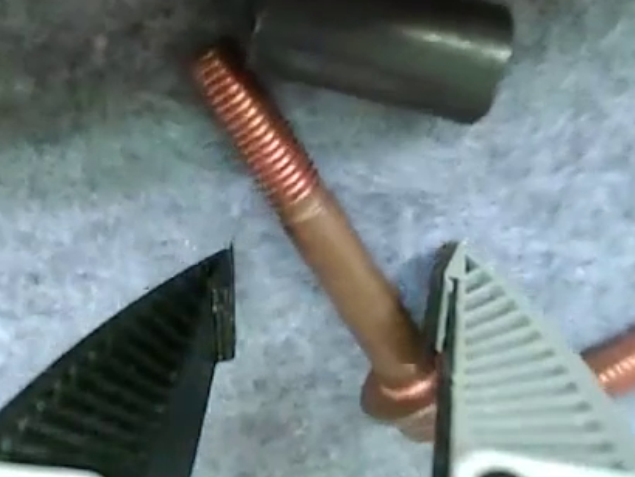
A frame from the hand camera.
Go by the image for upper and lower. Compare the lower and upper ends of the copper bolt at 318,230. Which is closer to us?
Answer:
Upper
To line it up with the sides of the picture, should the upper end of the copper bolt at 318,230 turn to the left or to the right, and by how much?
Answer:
Turn it right by 31 degrees
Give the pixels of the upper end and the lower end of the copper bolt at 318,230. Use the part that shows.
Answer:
210,49 and 438,426
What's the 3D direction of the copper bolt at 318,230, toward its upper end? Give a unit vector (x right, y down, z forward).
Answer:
(-0.47, -0.78, -0.42)
